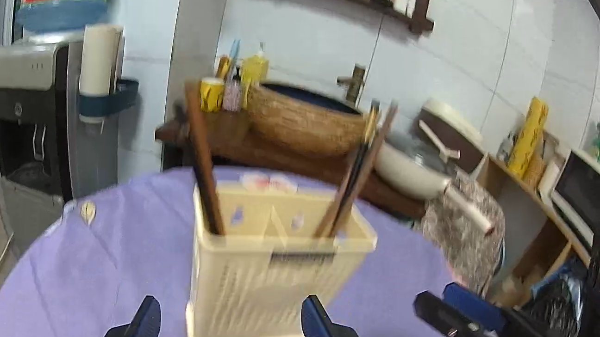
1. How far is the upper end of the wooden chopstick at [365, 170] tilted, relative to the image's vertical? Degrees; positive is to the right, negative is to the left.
26
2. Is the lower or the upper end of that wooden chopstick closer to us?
Lower
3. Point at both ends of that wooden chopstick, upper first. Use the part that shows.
[395, 102] and [331, 236]
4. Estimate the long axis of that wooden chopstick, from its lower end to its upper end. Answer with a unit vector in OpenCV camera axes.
x=0.46, y=-0.89, z=0.07
